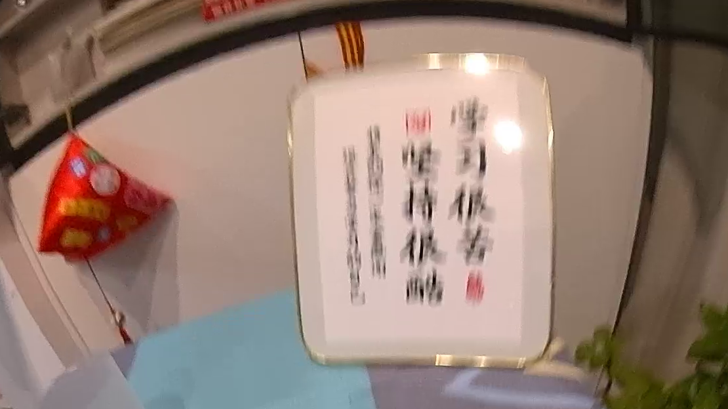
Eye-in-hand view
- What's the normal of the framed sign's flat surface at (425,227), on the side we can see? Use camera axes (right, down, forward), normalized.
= (-0.25, -0.12, -0.96)
